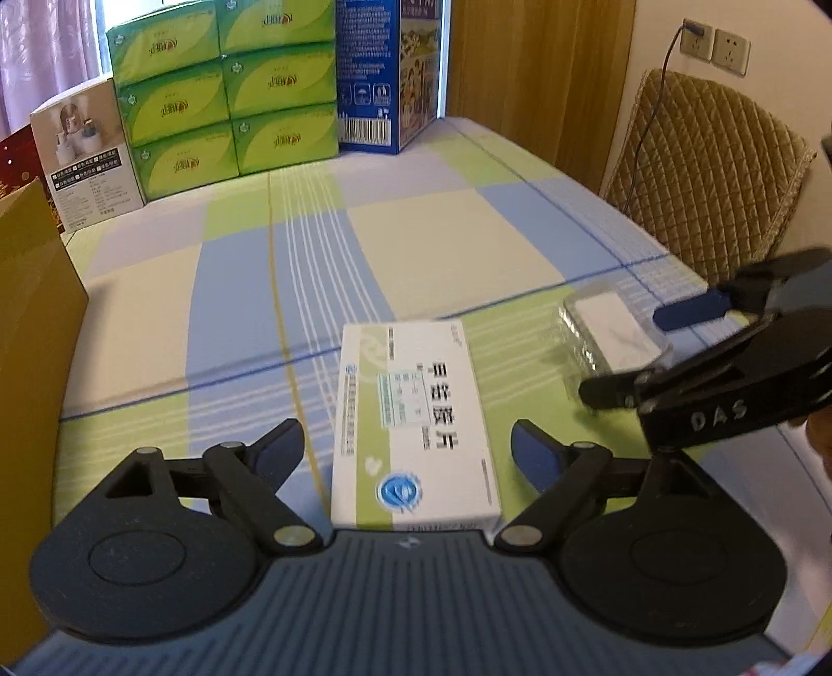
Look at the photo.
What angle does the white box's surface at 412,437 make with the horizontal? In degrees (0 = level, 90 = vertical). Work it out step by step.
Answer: Normal (right, down, forward): [0.02, -0.70, -0.71]
Up: [0.04, -0.68, -0.73]
Result: 2 degrees
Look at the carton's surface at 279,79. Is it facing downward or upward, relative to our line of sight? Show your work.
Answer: Normal (right, down, forward): [0.37, 0.72, -0.59]
Result: down
